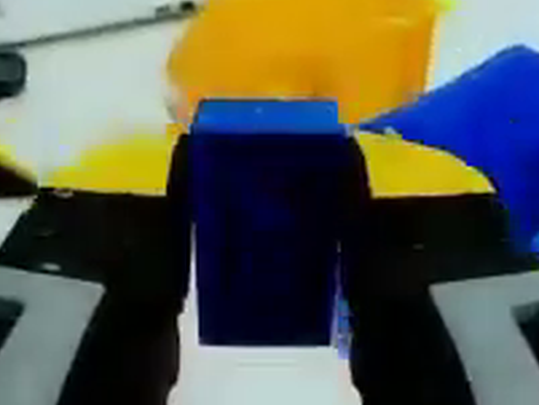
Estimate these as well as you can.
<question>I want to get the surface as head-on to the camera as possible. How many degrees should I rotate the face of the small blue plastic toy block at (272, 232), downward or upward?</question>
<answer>turn it up by 27°</answer>
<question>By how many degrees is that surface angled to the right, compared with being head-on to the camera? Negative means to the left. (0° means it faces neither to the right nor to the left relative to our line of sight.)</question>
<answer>0</answer>
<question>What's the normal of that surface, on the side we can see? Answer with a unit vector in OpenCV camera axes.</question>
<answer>(0.00, 0.40, -0.91)</answer>
